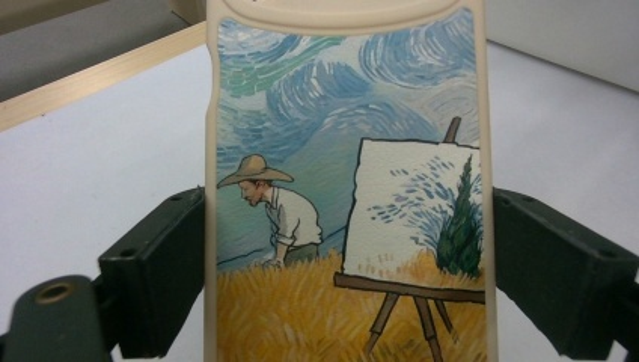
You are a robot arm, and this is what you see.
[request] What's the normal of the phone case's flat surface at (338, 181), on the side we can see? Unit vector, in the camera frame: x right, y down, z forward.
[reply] x=-0.02, y=-0.09, z=-1.00
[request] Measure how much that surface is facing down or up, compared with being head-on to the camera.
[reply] up by 5 degrees
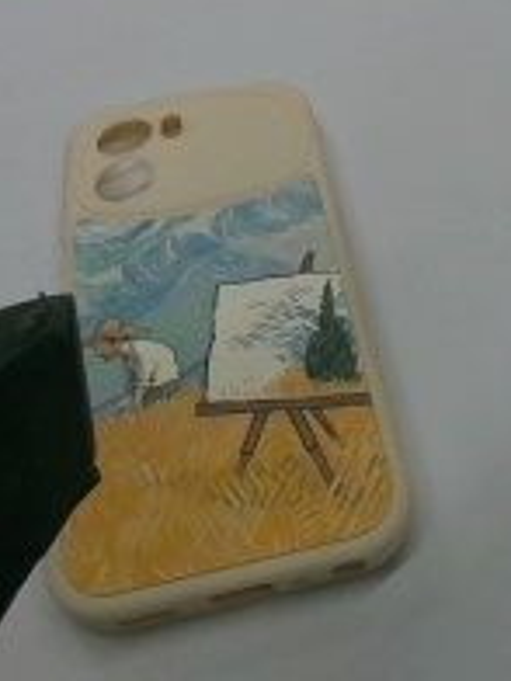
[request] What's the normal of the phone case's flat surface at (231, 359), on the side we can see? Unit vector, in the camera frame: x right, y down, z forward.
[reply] x=-0.18, y=-0.58, z=-0.79
